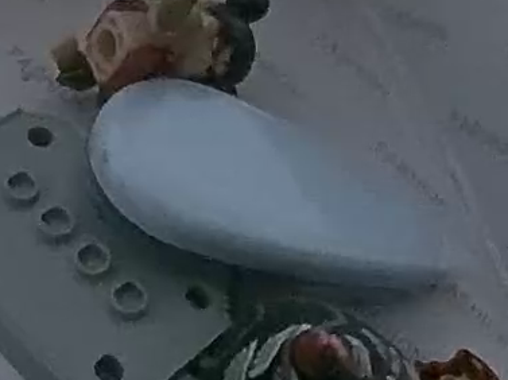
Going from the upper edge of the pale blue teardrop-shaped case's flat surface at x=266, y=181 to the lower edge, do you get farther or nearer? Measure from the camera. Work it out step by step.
Normal (right, down, forward): x=0.45, y=-0.59, z=-0.67
Result: Nearer
